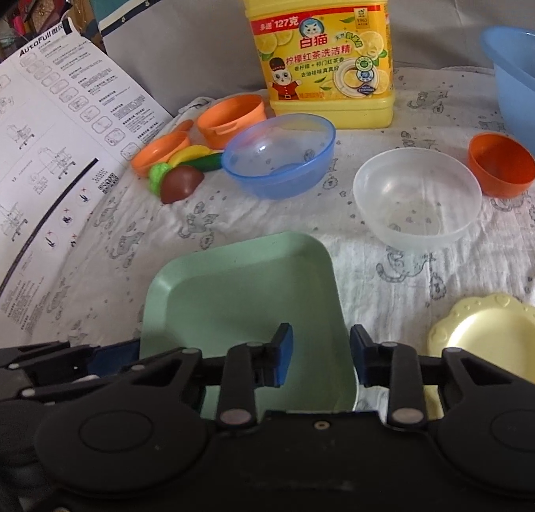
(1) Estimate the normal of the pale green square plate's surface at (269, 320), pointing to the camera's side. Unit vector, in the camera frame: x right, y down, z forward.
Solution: (-0.32, -0.54, -0.78)
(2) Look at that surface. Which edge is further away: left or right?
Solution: Left
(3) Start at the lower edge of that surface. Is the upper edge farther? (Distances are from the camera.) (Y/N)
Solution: Y
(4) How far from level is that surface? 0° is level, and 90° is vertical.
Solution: 1°
